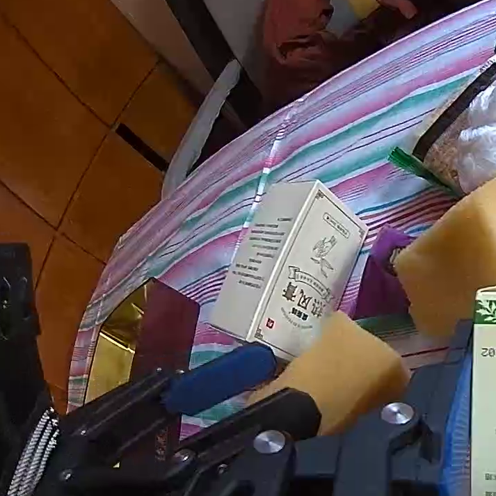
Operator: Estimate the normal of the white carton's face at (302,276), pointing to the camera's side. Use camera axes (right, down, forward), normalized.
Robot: x=0.46, y=0.03, z=-0.89
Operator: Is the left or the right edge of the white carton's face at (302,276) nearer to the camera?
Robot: left
